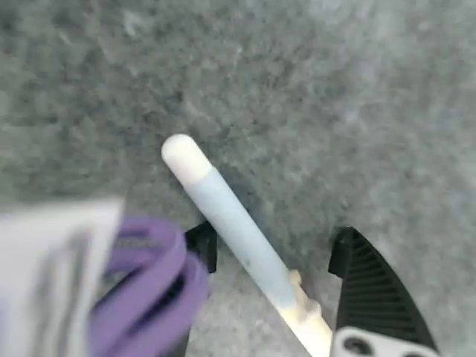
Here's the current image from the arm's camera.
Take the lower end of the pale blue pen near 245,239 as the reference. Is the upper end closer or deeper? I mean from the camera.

Closer

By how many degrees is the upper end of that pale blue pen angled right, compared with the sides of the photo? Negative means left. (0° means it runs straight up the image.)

-37

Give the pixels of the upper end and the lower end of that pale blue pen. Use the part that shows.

169,136 and 330,354

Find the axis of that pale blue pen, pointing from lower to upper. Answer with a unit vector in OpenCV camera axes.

(-0.57, -0.80, -0.17)

